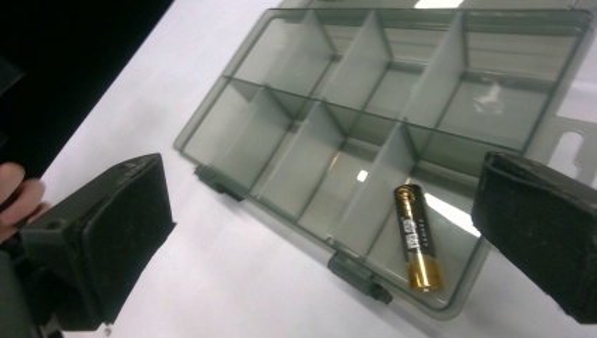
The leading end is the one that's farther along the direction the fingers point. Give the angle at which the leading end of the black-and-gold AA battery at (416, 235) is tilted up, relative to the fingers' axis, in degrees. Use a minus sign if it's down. 45
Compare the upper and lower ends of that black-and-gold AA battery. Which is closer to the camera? lower
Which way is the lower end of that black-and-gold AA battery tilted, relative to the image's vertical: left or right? right
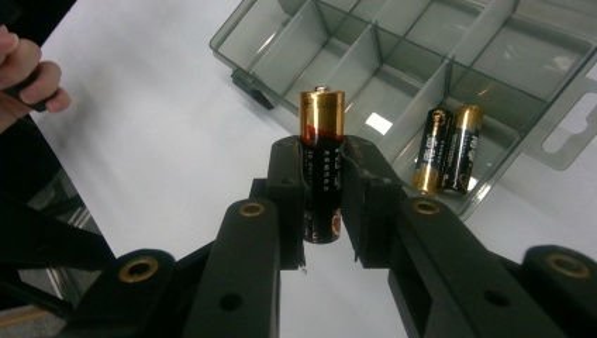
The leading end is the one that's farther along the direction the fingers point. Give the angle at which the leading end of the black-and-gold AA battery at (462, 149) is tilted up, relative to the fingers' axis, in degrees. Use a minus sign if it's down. 64
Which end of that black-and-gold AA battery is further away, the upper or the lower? upper
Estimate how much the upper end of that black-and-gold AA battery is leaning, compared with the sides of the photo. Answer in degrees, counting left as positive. -12
